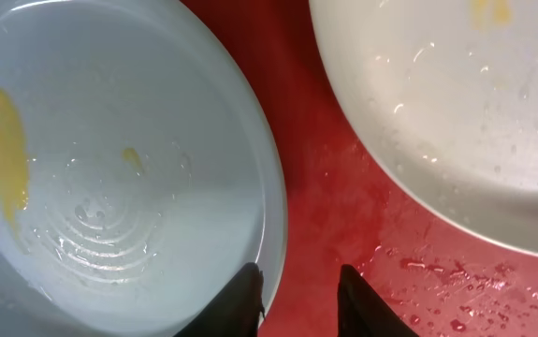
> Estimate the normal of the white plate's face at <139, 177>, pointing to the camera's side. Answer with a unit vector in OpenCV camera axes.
[-0.23, 0.24, -0.94]
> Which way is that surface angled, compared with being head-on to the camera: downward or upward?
down
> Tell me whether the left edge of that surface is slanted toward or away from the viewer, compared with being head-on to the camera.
away
